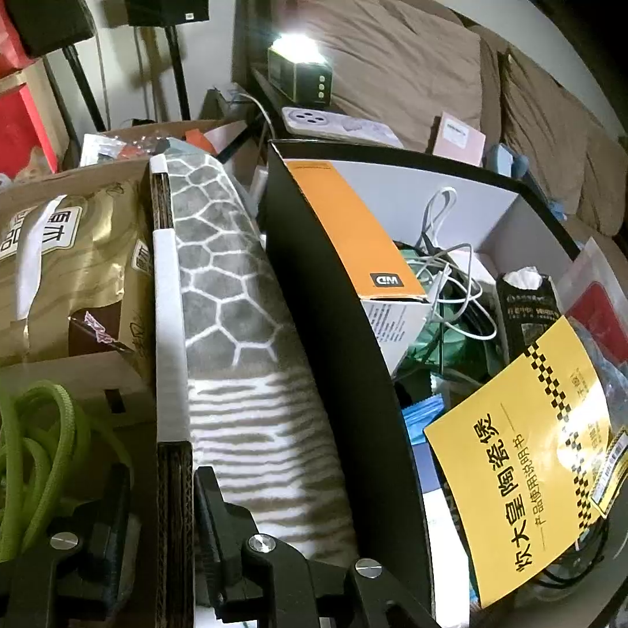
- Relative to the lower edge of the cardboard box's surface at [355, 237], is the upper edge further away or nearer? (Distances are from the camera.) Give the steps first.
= Normal (right, down, forward): x=0.17, y=-0.68, z=-0.71
Result: further away
